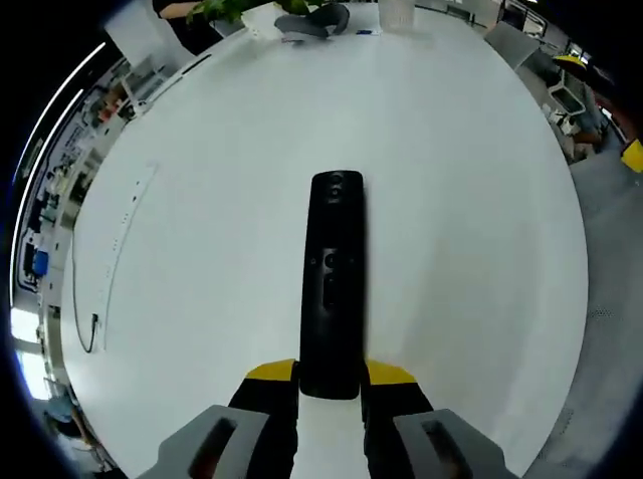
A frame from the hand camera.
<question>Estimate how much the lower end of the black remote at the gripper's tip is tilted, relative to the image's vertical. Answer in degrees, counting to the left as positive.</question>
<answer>3</answer>
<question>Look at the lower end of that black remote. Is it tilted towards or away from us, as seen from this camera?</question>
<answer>Towards us.</answer>
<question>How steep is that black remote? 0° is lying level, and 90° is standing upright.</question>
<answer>0 degrees.</answer>
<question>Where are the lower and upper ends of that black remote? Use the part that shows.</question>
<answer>(327, 398) and (338, 170)</answer>
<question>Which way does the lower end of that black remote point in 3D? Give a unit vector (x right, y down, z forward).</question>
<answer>x=-0.06, y=0.95, z=-0.31</answer>
